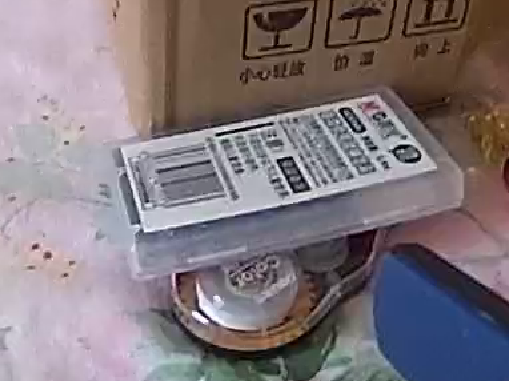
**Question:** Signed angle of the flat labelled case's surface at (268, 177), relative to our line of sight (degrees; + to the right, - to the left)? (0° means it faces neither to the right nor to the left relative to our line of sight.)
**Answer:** -8

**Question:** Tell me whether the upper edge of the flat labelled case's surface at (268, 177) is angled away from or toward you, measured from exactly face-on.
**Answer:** Away from me

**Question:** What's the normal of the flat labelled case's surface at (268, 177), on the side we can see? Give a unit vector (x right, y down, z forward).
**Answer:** (-0.08, -0.83, -0.55)

